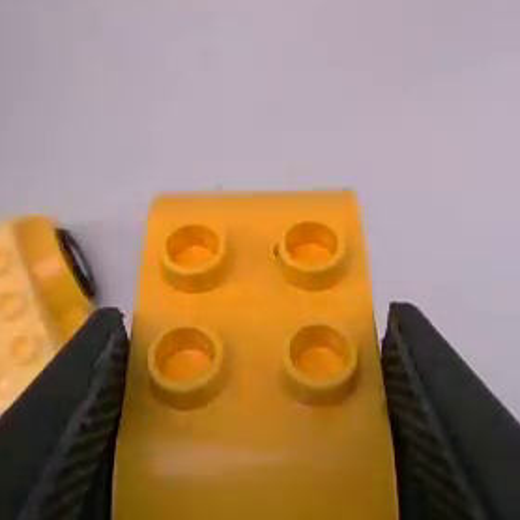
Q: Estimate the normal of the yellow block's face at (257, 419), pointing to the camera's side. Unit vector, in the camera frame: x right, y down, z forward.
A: (0.00, -0.52, -0.85)
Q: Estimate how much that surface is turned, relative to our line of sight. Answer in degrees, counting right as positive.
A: 0
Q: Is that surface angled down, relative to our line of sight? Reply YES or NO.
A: NO
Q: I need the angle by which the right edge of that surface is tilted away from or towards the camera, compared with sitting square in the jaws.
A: 0 degrees.
